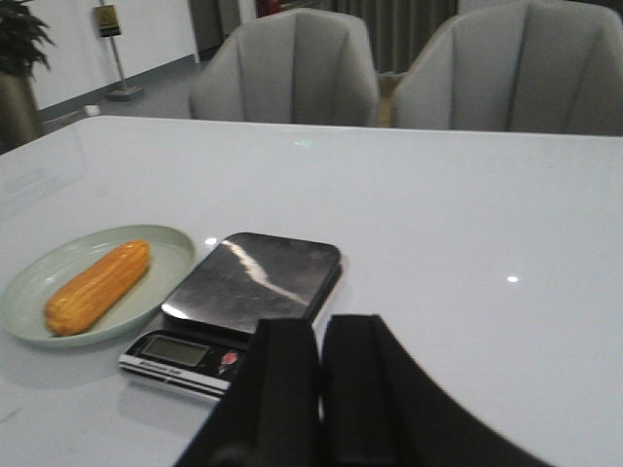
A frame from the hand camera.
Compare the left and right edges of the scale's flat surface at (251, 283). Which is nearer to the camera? Right
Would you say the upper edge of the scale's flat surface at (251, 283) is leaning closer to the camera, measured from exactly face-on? No
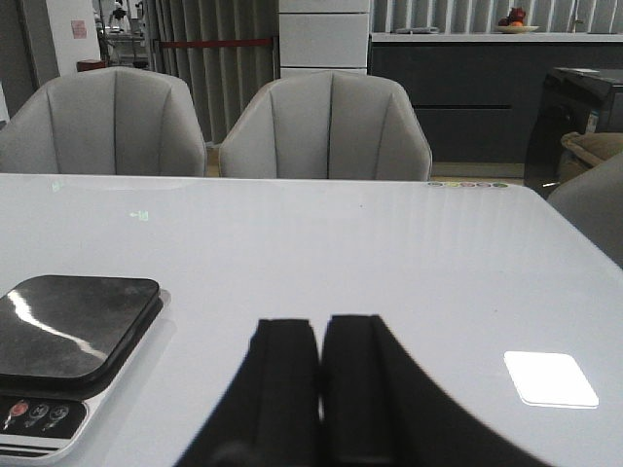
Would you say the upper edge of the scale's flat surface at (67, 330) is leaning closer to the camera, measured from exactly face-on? No
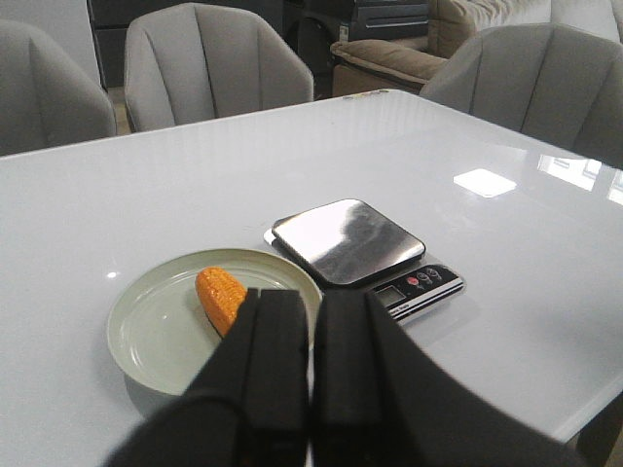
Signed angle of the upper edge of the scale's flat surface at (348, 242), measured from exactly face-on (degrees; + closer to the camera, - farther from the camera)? -55
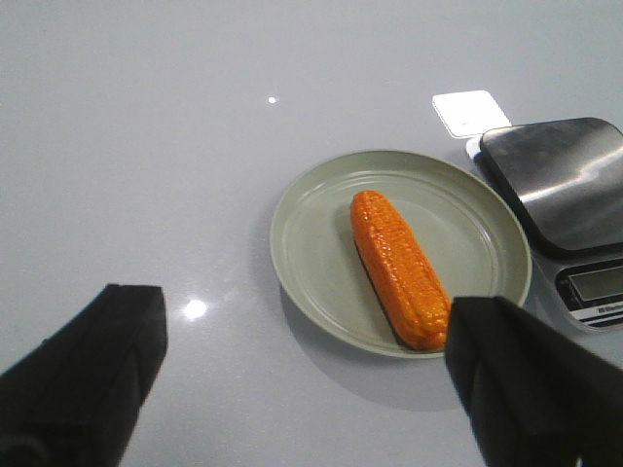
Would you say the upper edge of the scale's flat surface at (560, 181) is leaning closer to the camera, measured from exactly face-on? No
